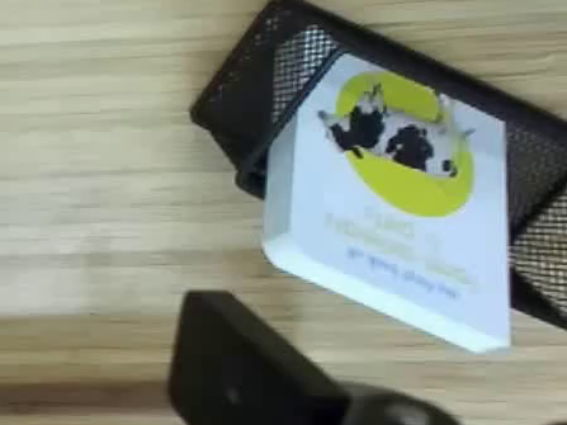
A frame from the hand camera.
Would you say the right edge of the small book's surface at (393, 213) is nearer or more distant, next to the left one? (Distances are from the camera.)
More distant

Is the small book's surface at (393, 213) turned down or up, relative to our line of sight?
Up

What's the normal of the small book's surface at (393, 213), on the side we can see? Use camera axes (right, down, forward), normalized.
(0.66, -0.36, -0.66)

